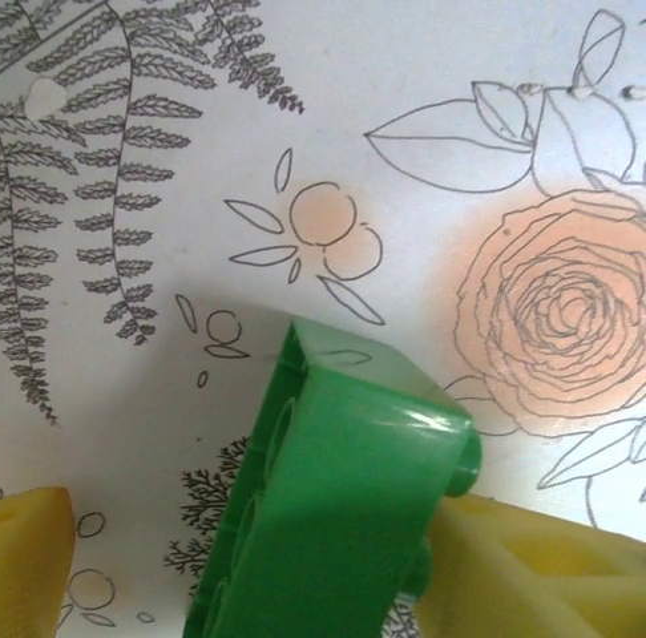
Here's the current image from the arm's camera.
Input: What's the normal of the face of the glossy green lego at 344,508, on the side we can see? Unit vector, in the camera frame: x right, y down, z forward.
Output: (0.15, 0.20, -0.97)
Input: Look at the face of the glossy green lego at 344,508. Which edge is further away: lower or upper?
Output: the lower edge
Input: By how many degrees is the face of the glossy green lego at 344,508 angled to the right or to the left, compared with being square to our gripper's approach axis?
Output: to the left by 1 deg
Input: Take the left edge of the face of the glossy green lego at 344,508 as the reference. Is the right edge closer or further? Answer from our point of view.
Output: further
